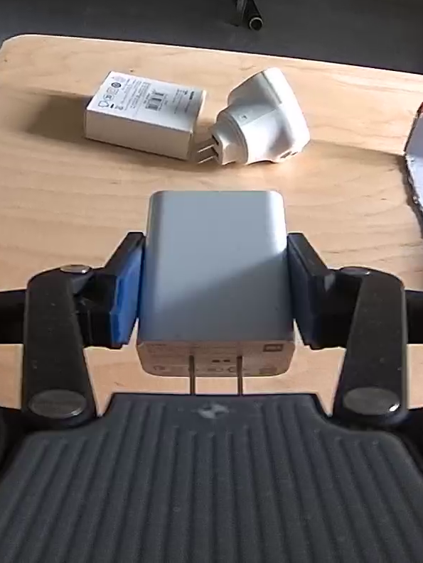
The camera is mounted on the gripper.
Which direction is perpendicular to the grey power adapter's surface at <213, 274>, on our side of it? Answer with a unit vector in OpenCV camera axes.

[-0.01, -0.53, -0.85]

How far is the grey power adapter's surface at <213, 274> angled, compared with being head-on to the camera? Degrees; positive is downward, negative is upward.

-33

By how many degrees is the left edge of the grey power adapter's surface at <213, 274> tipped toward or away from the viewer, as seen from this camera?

1 degree away from the viewer.

